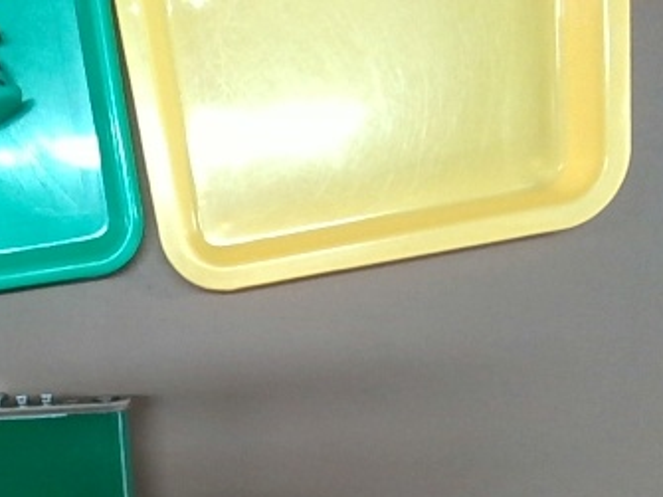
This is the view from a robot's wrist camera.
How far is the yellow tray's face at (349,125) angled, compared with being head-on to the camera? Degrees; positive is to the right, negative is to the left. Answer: 11
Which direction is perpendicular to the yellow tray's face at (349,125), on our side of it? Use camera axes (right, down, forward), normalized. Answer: [0.17, 0.01, -0.99]
